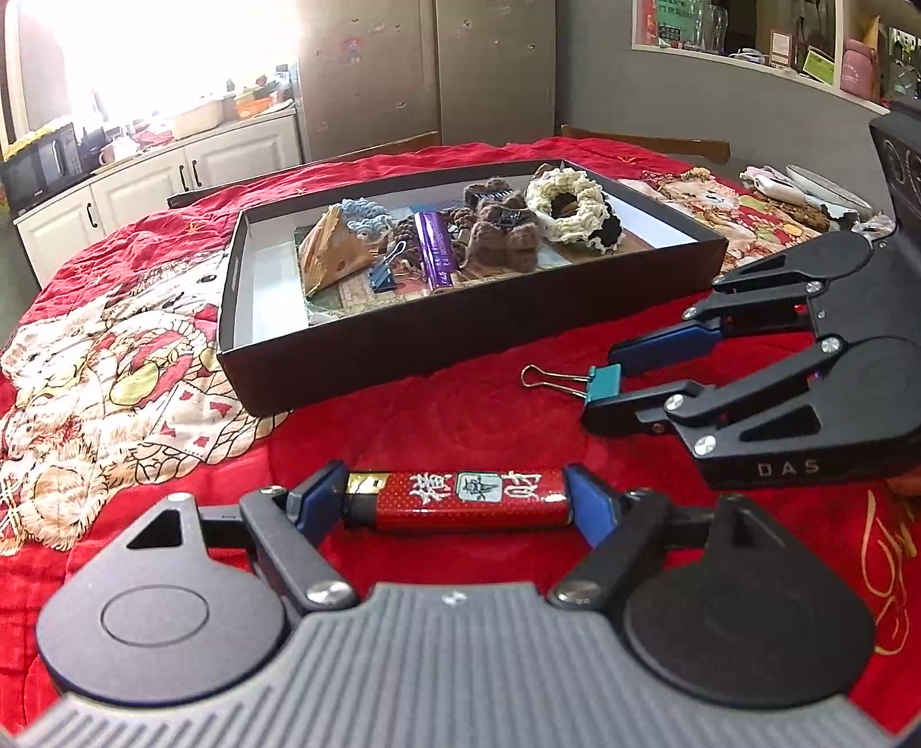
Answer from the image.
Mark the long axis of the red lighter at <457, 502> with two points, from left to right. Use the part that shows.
<344, 497> and <571, 500>
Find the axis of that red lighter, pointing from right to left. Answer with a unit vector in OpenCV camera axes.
[-1.00, 0.00, 0.03]
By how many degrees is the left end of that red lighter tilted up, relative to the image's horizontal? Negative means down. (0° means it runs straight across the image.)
1
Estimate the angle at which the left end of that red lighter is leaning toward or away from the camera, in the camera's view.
2 degrees away
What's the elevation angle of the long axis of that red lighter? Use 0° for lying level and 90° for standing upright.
0 degrees
